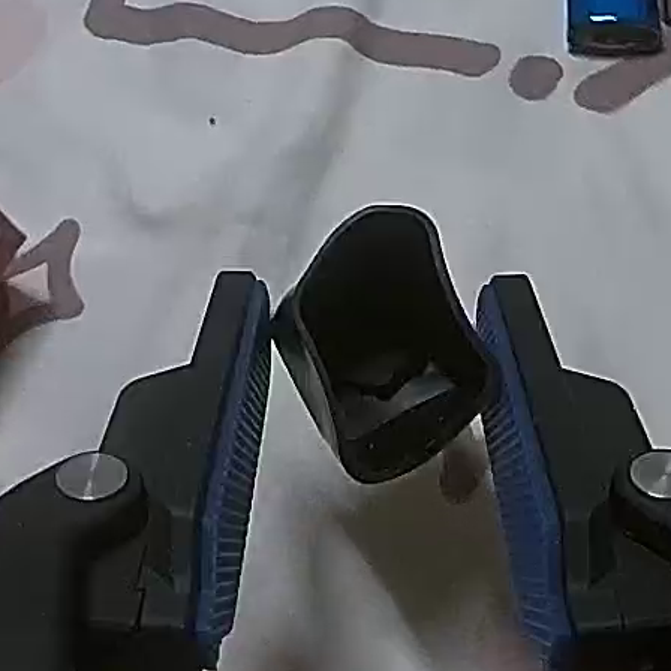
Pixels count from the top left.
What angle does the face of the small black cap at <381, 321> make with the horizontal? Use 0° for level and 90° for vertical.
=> 35°.
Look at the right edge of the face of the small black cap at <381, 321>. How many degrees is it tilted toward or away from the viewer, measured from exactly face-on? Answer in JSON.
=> {"direction": "toward", "degrees": 15}
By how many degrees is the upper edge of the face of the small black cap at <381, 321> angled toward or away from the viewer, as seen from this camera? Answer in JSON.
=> {"direction": "toward", "degrees": 5}
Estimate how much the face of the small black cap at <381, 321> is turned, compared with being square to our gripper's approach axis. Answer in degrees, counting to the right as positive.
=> -17
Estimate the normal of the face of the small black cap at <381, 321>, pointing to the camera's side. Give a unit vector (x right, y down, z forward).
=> [-0.30, 0.10, -0.95]
